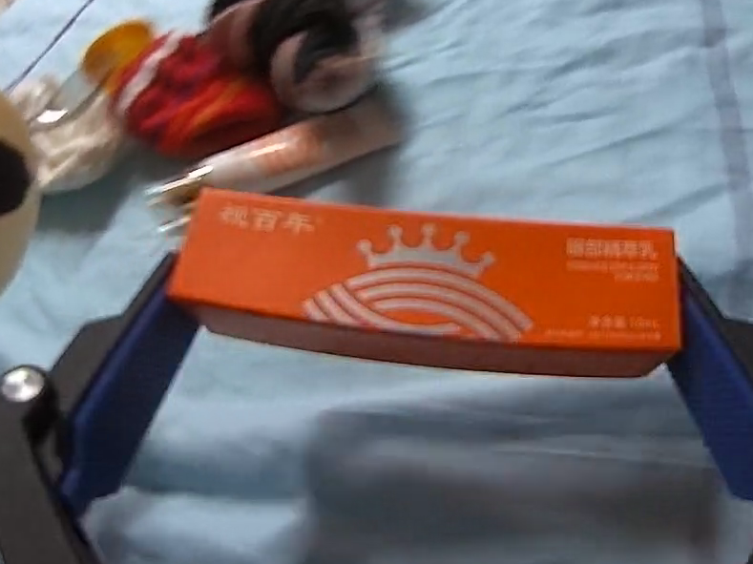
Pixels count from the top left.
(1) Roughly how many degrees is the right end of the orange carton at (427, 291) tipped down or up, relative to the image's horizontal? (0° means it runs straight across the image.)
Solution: 5 degrees down
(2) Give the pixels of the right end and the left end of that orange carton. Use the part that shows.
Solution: (683, 304) and (173, 255)
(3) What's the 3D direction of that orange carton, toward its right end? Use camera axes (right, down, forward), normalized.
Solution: x=0.98, y=0.11, z=-0.15
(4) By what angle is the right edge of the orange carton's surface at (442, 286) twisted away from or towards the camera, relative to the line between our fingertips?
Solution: 2 degrees towards the camera
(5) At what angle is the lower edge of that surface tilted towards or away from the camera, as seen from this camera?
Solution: 20 degrees towards the camera
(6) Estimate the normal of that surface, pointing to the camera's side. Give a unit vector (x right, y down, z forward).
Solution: x=-0.10, y=-0.36, z=-0.93
